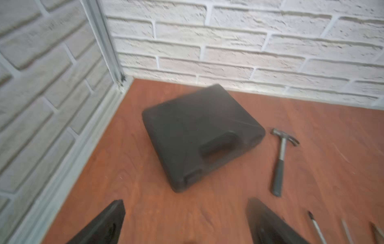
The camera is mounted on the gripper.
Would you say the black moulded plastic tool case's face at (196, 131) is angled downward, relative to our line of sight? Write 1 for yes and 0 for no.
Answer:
0
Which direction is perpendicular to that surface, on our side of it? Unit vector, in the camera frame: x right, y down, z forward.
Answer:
(0.04, -0.61, -0.79)
